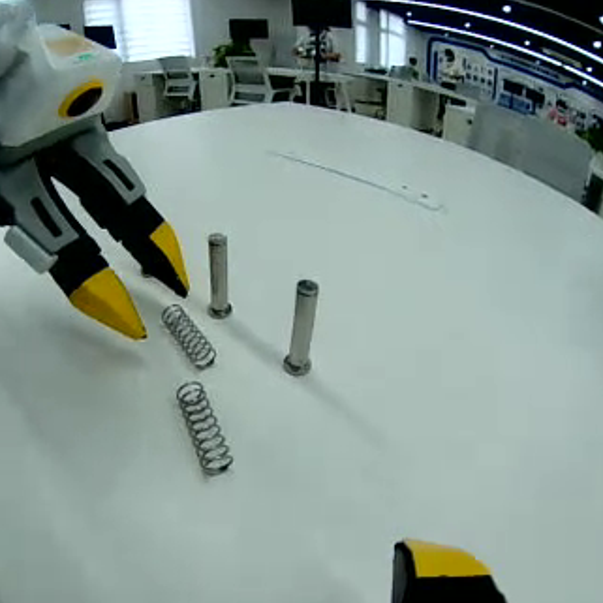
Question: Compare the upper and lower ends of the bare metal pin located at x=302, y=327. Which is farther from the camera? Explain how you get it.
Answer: Ends: upper x=307, y=280; lower x=296, y=375
Axis, lower to upper (right, down, forward): x=0.09, y=-0.80, z=-0.59
Result: lower

